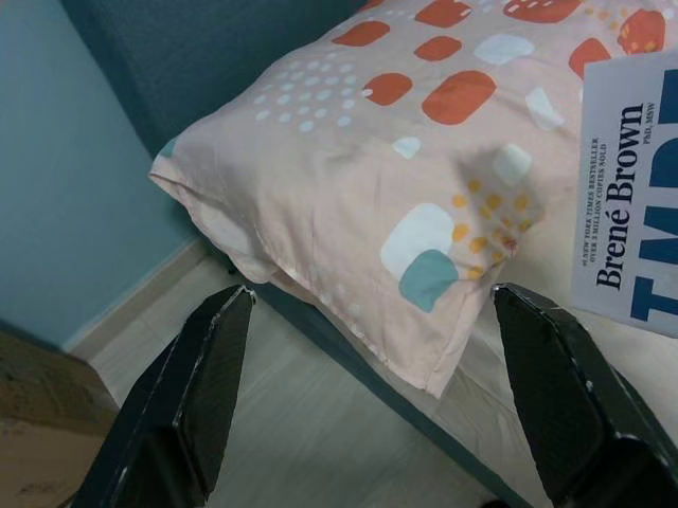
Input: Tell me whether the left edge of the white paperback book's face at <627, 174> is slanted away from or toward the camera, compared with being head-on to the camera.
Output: away
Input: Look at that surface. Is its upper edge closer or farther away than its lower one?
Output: closer
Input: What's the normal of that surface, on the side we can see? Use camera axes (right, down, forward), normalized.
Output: (-0.83, 0.31, -0.46)
